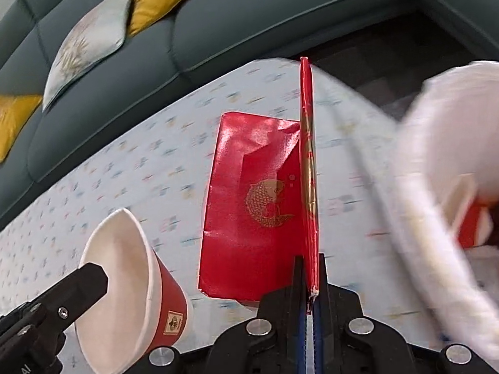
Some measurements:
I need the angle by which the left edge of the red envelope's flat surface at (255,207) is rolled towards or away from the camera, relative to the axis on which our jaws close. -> towards by 9 degrees
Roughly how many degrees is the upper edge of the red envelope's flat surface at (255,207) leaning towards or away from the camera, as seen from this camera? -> away by 18 degrees
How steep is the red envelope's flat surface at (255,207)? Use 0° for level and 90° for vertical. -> 28 degrees
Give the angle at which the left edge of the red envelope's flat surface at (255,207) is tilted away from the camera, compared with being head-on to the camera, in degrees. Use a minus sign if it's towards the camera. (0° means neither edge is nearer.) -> 0
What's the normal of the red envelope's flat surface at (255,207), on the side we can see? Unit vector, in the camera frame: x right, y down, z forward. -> (-0.02, -0.37, -0.93)
